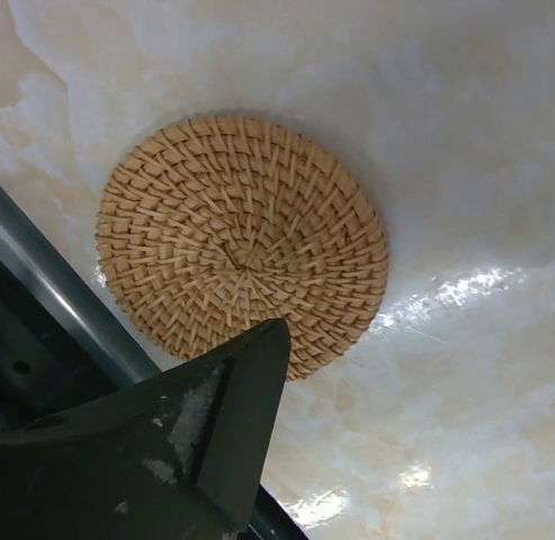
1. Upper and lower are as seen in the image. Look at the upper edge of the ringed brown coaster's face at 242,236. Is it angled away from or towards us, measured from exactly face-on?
towards
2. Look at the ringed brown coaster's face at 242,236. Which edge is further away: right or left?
left
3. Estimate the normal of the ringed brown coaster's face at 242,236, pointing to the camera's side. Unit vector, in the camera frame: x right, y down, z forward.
x=-0.21, y=0.44, z=-0.87
